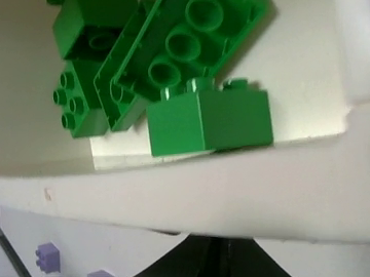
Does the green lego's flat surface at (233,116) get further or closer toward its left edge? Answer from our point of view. Closer
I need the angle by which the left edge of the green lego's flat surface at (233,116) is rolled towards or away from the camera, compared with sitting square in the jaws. Towards by 37°
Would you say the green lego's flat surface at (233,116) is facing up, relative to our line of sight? Yes
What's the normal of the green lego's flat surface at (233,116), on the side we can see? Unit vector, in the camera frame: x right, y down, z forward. (0.48, -0.21, -0.85)
